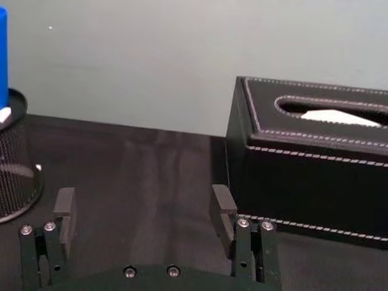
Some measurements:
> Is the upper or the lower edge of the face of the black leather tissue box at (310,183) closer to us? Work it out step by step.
Normal (right, down, forward): [-0.03, 0.58, -0.81]
Result: the upper edge
